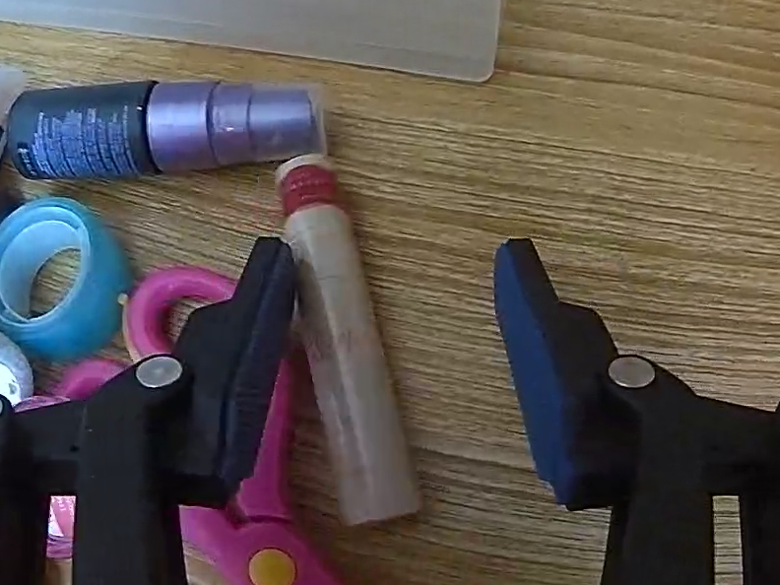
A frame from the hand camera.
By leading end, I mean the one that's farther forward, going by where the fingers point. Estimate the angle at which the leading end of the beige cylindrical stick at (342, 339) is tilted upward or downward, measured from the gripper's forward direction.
39 deg up
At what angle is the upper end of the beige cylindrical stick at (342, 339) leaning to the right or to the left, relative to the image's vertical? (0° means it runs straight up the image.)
13 deg left
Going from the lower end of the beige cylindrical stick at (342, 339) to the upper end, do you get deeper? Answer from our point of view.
yes
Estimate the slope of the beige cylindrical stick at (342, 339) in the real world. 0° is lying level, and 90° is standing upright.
4 deg
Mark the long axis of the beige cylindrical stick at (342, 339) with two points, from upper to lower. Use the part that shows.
(304, 155) and (385, 521)
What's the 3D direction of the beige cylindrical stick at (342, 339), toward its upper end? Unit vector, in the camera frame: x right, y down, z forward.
[-0.23, -0.92, 0.31]
